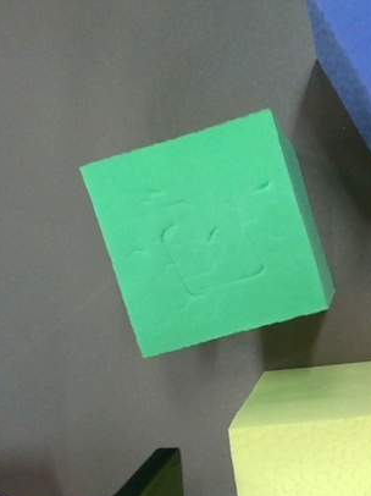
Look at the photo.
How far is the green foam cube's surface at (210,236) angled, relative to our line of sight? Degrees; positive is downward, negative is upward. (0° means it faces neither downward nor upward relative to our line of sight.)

0

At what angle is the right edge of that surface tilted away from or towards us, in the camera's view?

towards by 17°

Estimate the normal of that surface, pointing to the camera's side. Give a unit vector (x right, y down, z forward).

[-0.33, 0.02, -0.94]

